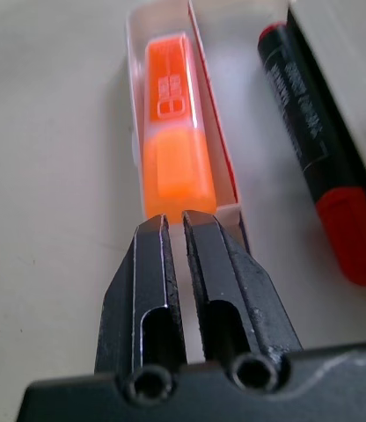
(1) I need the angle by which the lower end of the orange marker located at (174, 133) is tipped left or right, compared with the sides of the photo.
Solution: right by 4°
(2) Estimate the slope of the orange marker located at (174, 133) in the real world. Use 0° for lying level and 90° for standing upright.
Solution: 3°
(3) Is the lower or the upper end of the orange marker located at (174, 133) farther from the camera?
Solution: upper
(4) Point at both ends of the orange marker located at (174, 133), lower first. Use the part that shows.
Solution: (181, 221) and (167, 35)
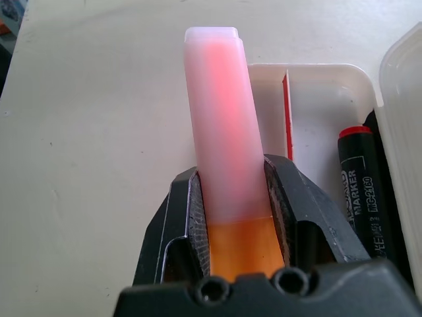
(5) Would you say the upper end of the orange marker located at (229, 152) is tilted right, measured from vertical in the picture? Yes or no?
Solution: no
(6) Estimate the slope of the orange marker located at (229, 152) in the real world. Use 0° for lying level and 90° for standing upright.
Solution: 14°
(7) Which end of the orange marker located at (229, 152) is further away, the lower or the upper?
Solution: upper
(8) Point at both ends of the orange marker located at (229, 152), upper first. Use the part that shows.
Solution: (209, 24) and (248, 278)
